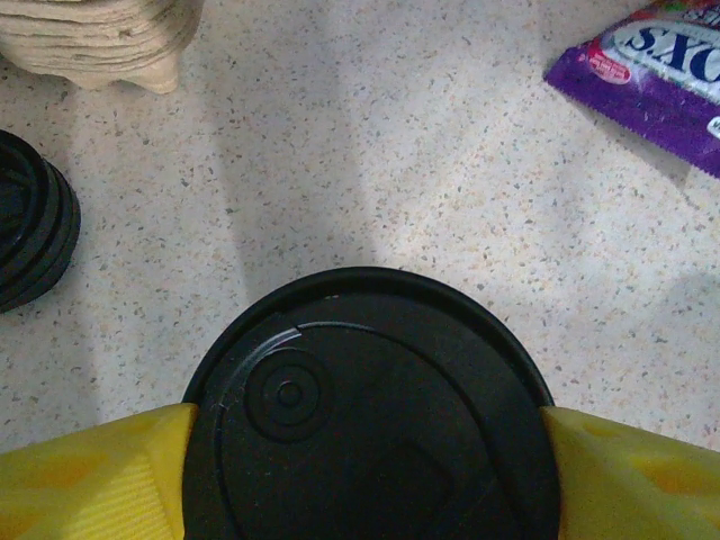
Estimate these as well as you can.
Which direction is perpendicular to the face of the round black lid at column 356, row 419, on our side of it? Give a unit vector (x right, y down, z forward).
(-0.06, -0.28, -0.96)
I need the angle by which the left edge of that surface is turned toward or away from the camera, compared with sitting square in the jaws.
Away by 3 degrees
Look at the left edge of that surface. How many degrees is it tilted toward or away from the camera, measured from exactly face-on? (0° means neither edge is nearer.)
Away by 4 degrees
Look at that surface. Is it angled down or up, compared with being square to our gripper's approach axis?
Up
